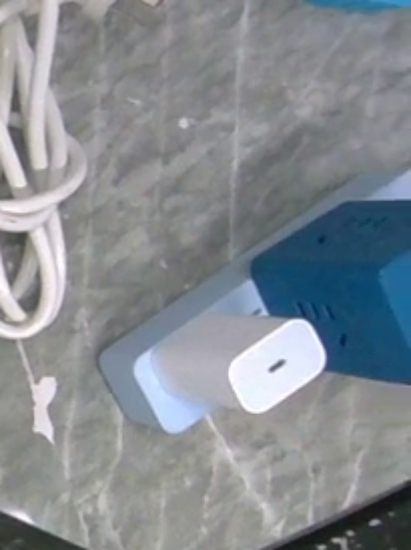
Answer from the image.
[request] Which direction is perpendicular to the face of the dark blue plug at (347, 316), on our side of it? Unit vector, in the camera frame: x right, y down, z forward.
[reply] x=-0.65, y=0.48, z=-0.60
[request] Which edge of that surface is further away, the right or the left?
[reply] the left edge
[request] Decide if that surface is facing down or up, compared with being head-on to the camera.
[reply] down
